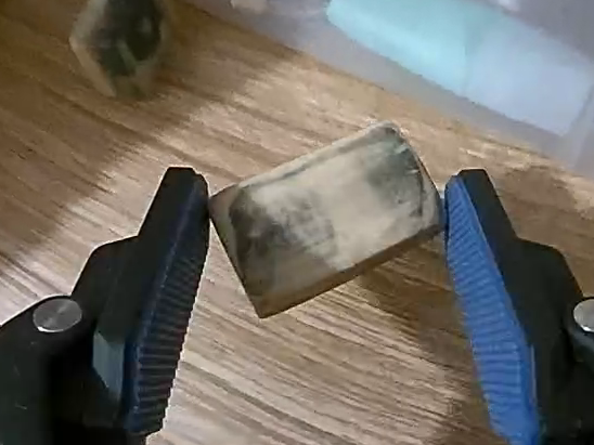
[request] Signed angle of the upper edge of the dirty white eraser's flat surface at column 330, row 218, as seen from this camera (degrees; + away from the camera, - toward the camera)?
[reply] 17
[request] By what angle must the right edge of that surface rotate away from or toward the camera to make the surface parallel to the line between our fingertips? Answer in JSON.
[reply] {"turn": "away", "degrees": 2}
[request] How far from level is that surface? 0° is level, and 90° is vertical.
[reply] 11 degrees.
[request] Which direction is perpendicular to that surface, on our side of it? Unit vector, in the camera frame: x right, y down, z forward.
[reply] x=-0.07, y=-0.29, z=-0.95
